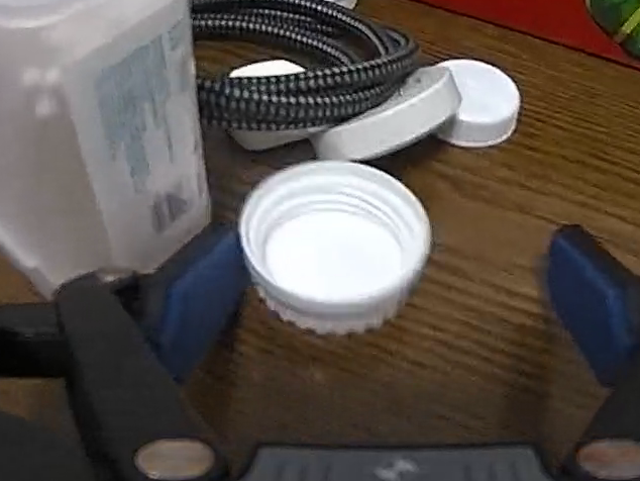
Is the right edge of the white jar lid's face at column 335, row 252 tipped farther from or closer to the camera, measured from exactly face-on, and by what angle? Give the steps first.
Normal (right, down, forward): x=0.03, y=0.21, z=-0.98
Result: Farther from the camera by 3°.

